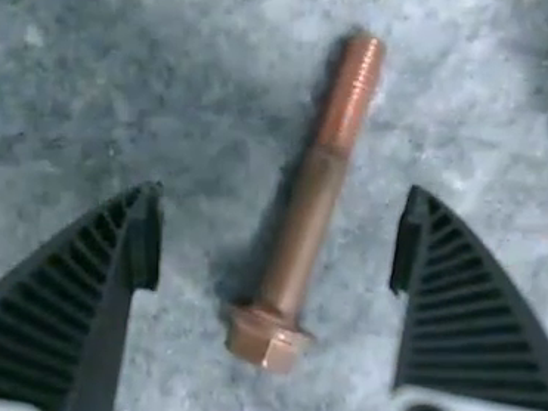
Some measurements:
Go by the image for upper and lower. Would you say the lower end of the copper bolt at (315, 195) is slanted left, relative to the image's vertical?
Yes
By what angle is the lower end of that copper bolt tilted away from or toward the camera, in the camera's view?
Toward by 5 degrees
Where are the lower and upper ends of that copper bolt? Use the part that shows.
(256, 364) and (371, 36)
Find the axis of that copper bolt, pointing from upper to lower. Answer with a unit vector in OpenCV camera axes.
(-0.35, 0.93, -0.04)
